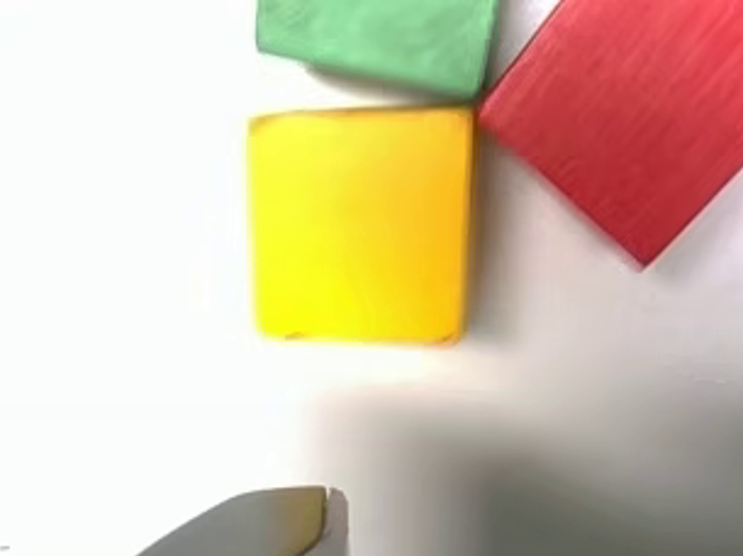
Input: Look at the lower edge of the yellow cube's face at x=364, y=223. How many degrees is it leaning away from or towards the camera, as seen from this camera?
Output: Away by 7 deg
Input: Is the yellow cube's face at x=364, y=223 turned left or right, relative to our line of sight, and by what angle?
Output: Left by 8 deg
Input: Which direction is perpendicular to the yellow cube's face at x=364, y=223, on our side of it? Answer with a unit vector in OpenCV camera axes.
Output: [-0.13, 0.17, -0.98]
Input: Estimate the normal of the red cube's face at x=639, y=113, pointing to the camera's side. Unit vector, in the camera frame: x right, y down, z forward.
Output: [-0.19, 0.17, -0.97]
